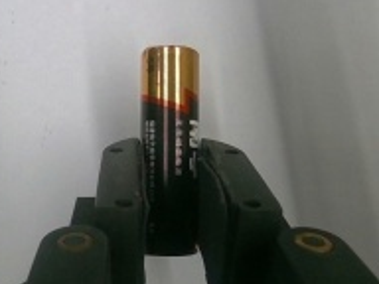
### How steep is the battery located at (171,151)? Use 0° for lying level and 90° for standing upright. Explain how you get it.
Ends: upper (169,46); lower (172,255)
Axis, lower to upper (right, down, forward): [-0.01, -0.99, -0.15]
Up: [0.16, -0.07, -0.99]
Result: 12 degrees

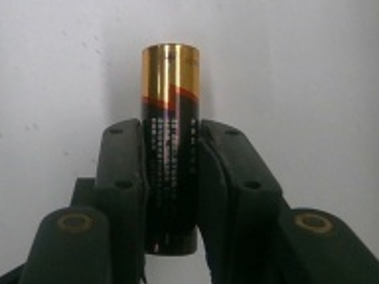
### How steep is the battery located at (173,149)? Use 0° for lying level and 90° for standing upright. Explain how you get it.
Ends: lower (172,255); upper (174,44)
Axis, upper to lower (right, down, forward): [-0.01, 1.00, 0.03]
Up: [0.15, 0.05, -0.99]
Result: 2 degrees

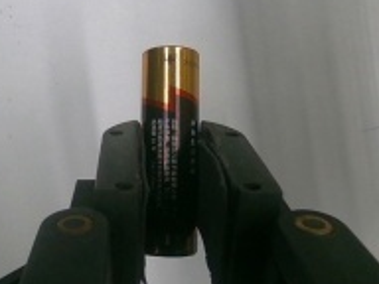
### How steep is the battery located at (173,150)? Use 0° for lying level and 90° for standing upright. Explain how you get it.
Ends: upper (174,46); lower (171,255)
Axis, lower to upper (right, down, forward): [0.01, -0.99, 0.10]
Up: [0.17, 0.06, -0.98]
Result: 9 degrees

